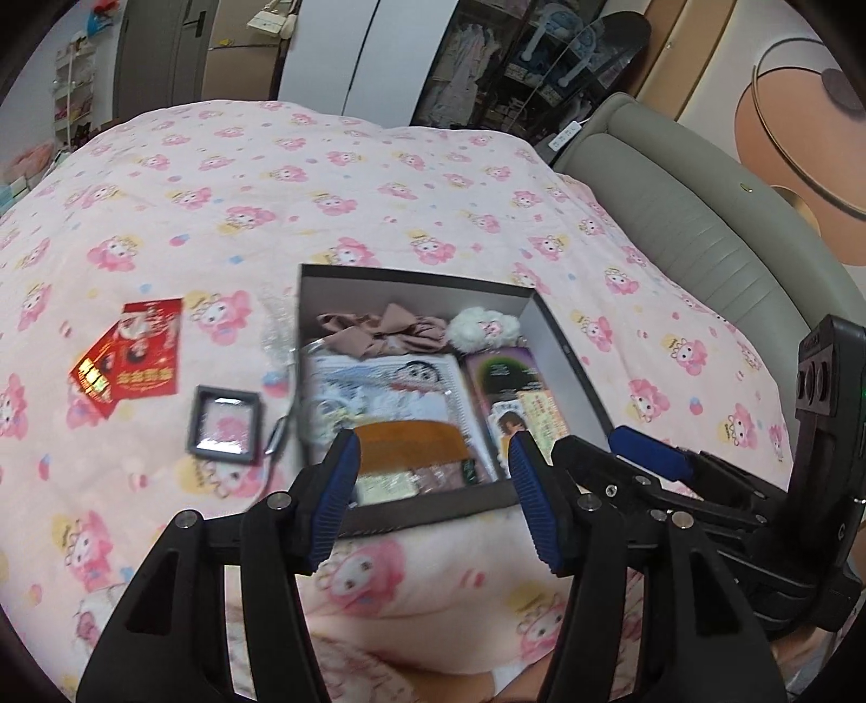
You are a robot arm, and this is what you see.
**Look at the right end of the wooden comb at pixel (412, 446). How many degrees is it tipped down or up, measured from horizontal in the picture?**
2 degrees up

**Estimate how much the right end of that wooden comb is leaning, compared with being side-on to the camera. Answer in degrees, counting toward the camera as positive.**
-21

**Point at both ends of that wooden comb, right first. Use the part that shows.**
(470, 442) and (354, 447)

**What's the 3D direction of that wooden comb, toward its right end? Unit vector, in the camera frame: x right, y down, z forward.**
x=0.91, y=0.06, z=0.40

